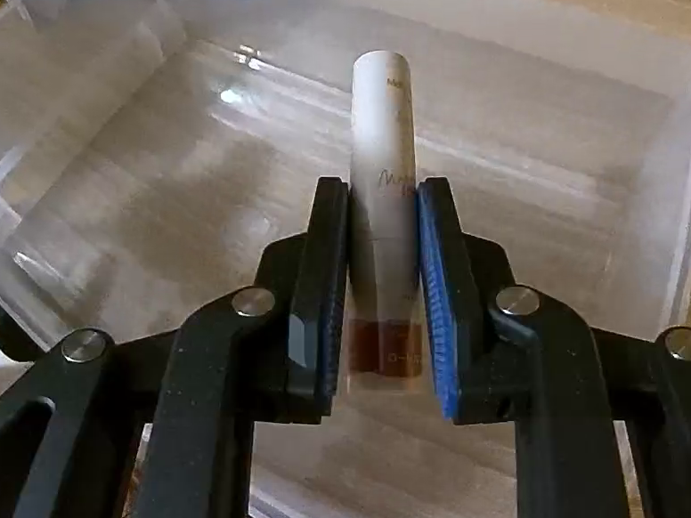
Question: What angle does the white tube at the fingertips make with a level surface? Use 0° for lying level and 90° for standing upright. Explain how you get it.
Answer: Ends: lower (389,388); upper (380,51)
Axis, upper to lower (right, down, forward): (-0.01, 0.95, -0.31)
Up: (-0.12, -0.42, -0.90)
Result: 7°.

